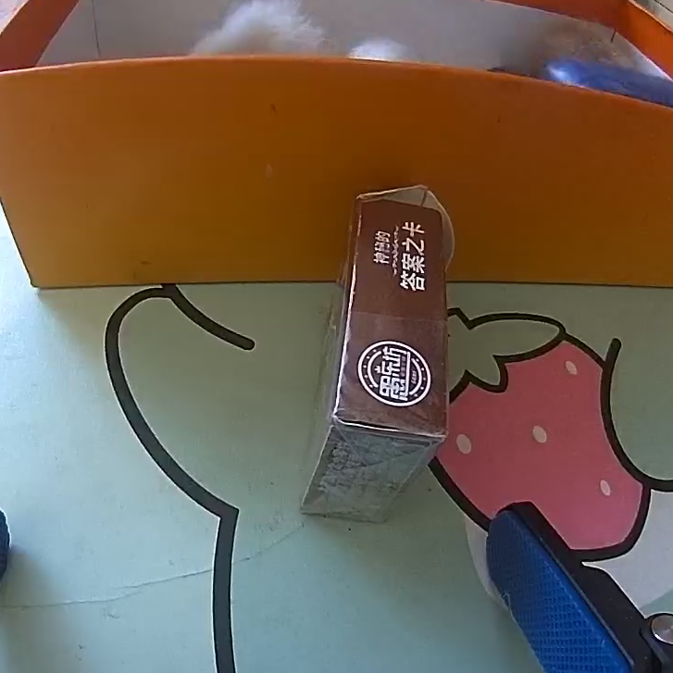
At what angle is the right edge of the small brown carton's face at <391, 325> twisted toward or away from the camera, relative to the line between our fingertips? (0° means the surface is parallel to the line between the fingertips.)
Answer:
0°
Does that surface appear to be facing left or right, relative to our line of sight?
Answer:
Right
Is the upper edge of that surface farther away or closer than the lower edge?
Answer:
Farther away
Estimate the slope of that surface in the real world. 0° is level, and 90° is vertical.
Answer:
2°
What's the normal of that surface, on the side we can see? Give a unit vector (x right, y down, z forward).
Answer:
(0.15, -0.58, -0.80)
